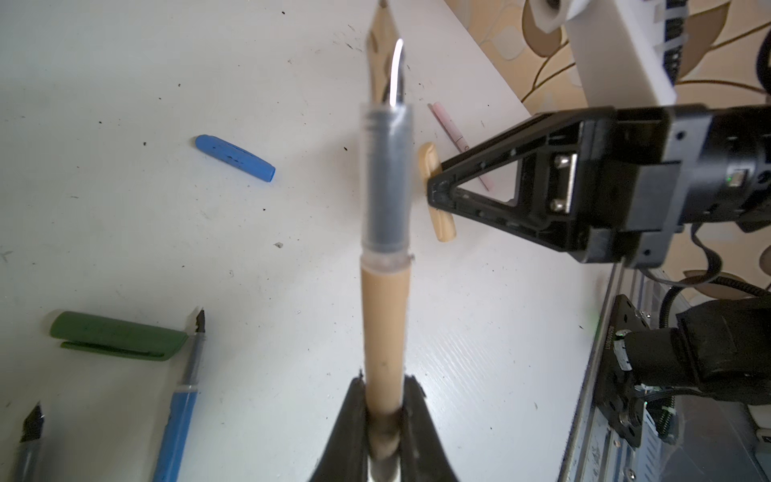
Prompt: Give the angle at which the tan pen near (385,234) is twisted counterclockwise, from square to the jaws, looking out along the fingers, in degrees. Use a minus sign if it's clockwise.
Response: 0

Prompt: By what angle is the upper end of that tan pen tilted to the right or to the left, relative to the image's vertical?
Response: 0°

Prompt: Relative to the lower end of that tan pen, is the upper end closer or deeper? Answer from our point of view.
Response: Closer

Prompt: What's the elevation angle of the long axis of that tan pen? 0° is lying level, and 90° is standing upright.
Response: 41°

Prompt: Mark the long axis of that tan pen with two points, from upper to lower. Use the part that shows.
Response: (387,0) and (384,462)

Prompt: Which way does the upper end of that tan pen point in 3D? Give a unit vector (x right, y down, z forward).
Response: [0.01, -0.93, -0.37]

